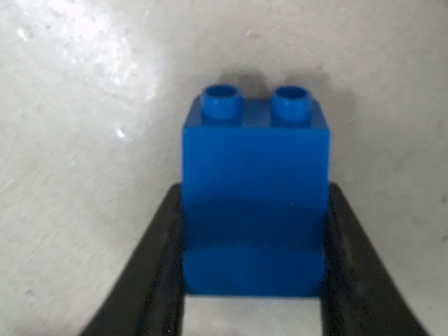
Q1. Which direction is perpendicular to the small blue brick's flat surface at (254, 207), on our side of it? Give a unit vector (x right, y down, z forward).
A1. (-0.08, 0.48, -0.87)

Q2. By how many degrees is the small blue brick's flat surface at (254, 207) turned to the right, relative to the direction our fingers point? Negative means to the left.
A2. -1

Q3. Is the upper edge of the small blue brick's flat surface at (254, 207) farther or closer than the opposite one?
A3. closer

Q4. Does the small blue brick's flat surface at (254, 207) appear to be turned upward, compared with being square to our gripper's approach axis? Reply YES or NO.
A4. YES

